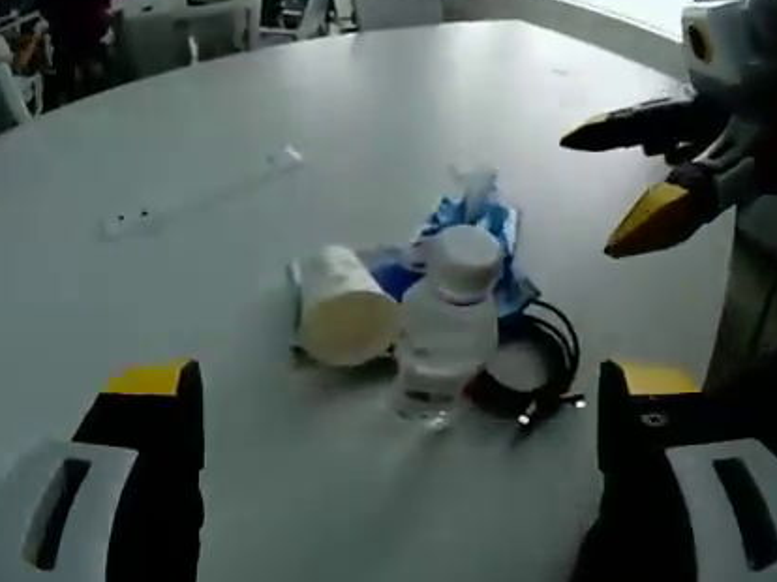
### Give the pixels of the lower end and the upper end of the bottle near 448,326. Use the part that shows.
422,425 and 472,225

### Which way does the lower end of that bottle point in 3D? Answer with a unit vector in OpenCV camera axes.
x=-0.11, y=0.79, z=0.60

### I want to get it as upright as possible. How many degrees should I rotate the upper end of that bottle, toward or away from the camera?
Turn it 13° toward the camera.

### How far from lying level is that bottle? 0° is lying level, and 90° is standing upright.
77°.

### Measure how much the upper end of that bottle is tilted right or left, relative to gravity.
2° right.

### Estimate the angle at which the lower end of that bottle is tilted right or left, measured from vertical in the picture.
14° left.

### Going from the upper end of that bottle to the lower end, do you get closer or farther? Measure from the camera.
Farther.

